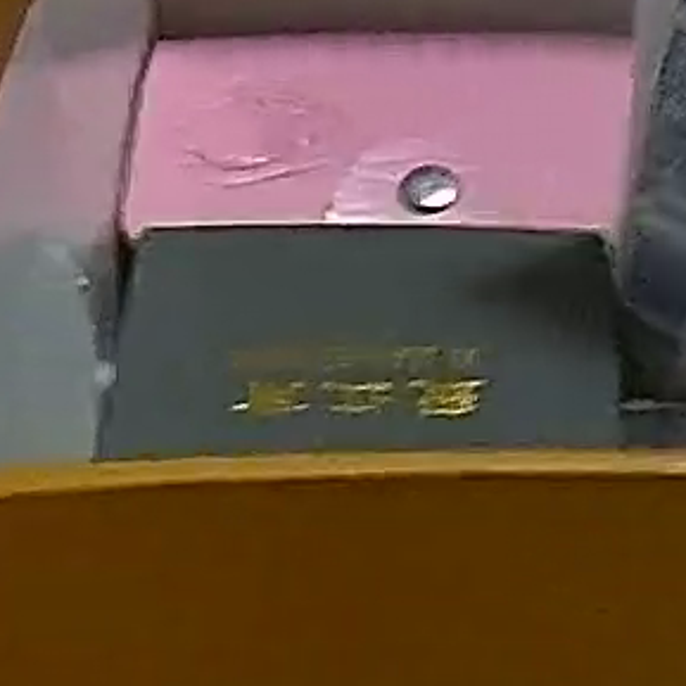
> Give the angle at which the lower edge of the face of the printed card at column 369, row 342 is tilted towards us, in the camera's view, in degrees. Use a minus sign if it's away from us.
48
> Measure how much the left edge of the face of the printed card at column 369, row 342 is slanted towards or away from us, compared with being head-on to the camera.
5 deg towards us
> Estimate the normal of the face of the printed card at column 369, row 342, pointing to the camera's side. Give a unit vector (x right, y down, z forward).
x=0.04, y=-0.75, z=-0.66
